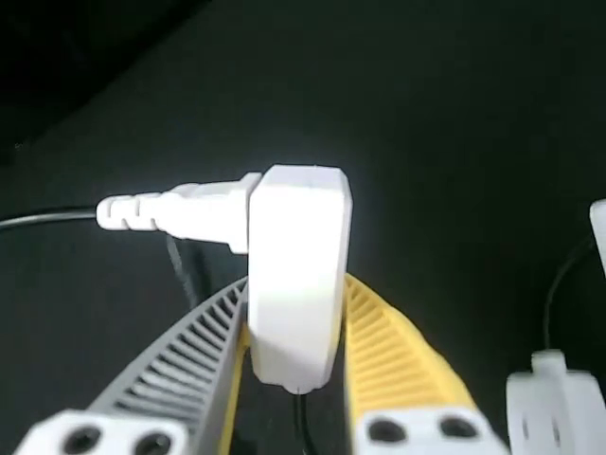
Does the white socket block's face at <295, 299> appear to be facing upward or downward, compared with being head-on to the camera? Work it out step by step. Normal (right, down, forward): x=-0.13, y=0.33, z=-0.93
Result: Down.
